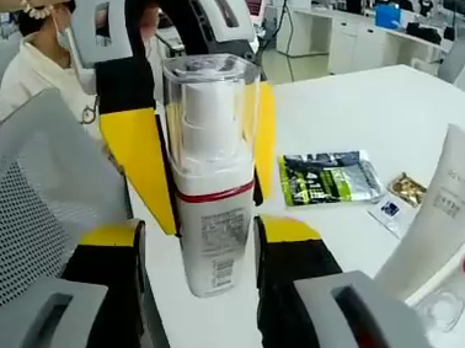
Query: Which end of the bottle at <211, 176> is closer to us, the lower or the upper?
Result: the upper end
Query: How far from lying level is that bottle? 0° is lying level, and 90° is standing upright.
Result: 81 degrees
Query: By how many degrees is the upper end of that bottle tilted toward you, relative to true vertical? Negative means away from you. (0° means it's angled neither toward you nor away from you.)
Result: -9
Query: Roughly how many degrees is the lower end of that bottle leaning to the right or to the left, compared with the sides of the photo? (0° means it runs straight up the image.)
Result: 2 degrees to the right
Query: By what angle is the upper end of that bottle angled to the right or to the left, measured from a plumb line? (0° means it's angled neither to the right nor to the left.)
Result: 0 degrees
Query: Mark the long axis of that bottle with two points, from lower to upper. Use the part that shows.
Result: <214, 295> and <207, 55>
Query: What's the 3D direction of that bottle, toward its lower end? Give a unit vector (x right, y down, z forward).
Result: [-0.01, 0.85, 0.52]
